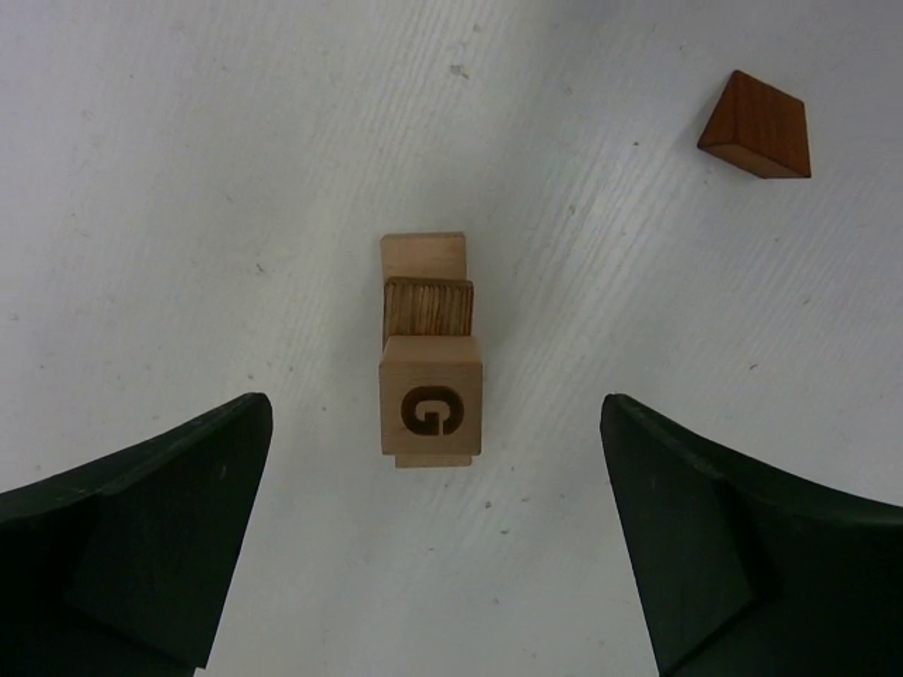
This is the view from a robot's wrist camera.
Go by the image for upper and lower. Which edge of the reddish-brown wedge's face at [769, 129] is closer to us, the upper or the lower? Lower
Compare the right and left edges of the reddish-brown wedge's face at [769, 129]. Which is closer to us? Left
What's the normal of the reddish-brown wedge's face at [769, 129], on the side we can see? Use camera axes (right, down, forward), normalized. (0.19, -0.24, -0.95)
